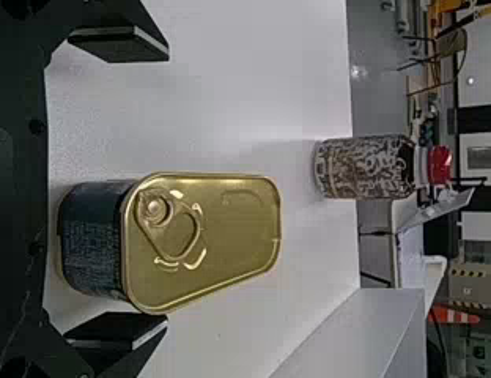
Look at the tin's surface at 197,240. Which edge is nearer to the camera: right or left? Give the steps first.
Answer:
Normal (right, down, forward): (0.77, -0.01, -0.64)
Result: The left edge
